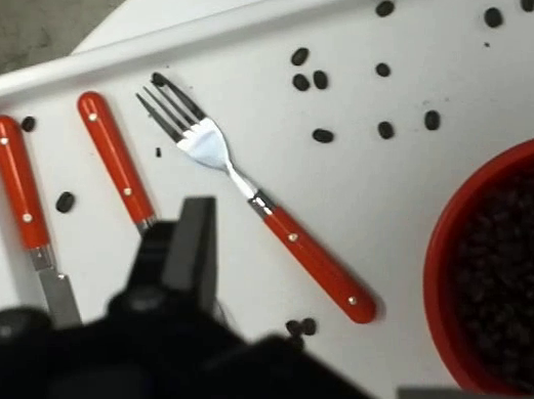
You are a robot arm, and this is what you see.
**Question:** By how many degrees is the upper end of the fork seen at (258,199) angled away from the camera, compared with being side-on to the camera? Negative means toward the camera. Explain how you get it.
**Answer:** Ends: upper (144,81); lower (373,319)
Axis, lower to upper (right, down, forward): (-0.69, -0.72, 0.06)
Result: 4

